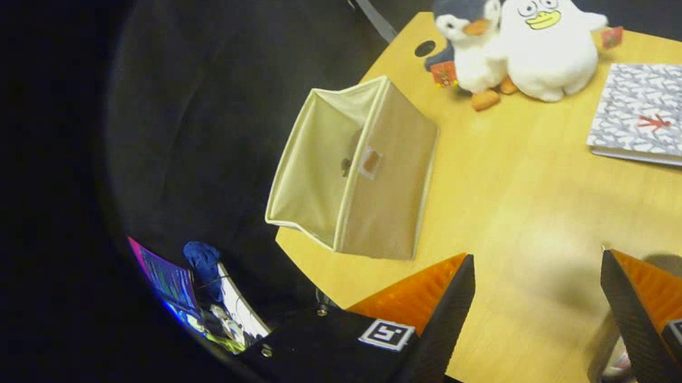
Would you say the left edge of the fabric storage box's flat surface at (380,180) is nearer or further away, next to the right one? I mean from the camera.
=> nearer
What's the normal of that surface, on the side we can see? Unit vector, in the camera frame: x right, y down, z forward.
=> x=0.68, y=0.10, z=-0.73
